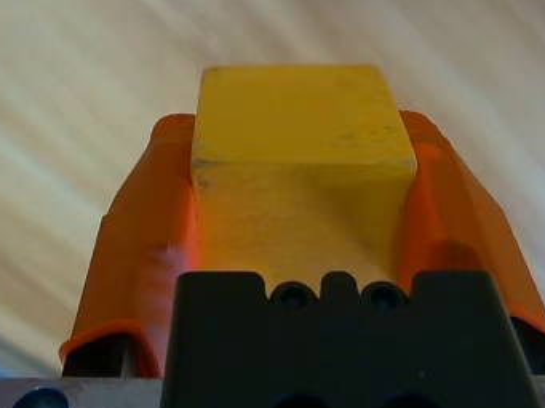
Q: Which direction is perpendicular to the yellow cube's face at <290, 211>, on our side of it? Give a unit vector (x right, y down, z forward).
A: [0.01, 0.65, -0.76]
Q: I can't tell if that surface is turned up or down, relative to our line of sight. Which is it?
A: Down.
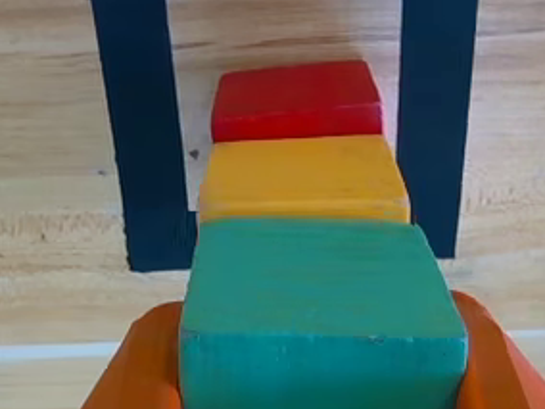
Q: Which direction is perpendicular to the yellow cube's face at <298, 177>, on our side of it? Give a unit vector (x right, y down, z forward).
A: [-0.02, -0.90, -0.44]
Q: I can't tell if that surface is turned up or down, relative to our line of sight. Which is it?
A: Up.
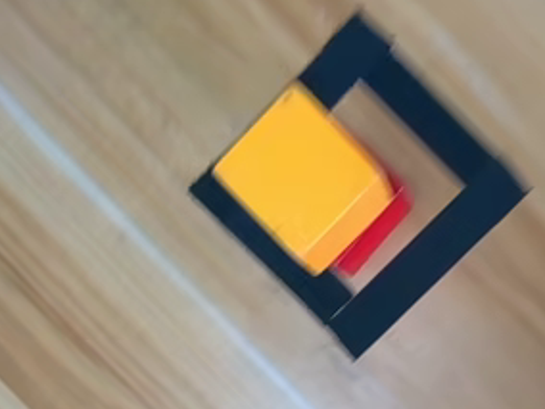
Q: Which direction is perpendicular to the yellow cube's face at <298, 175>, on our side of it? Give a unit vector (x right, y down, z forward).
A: [-0.24, -0.18, -0.95]
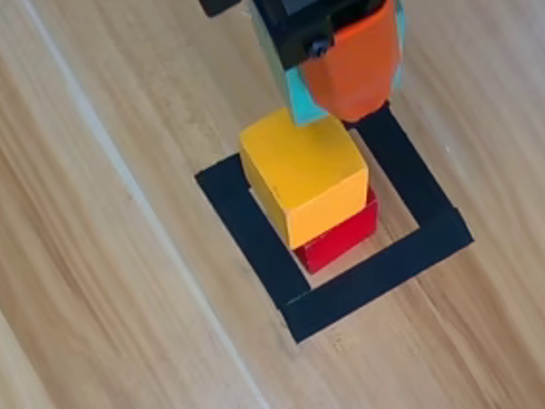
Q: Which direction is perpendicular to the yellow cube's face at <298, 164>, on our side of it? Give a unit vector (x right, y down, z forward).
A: [-0.10, -0.38, -0.92]
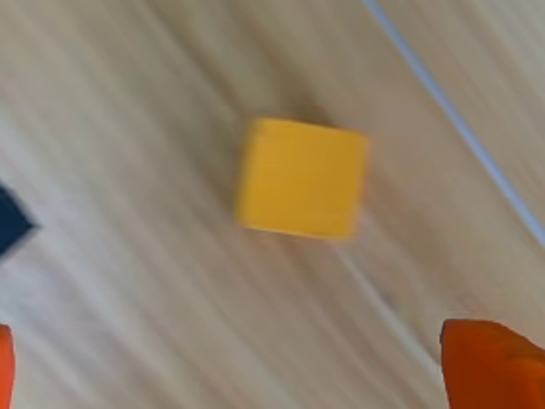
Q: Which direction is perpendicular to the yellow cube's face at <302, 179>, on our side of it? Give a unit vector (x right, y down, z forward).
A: [0.14, 0.08, -0.99]
